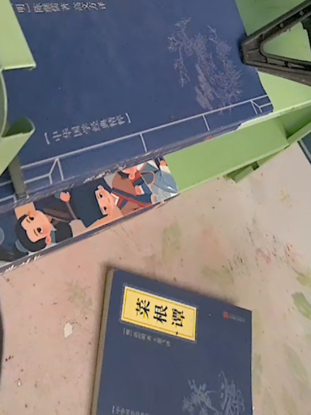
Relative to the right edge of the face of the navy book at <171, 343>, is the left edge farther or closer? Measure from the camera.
Closer.
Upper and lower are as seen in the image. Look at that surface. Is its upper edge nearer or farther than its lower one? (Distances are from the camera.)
Farther.
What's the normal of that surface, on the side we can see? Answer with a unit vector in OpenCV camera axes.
x=0.54, y=-0.35, z=-0.76
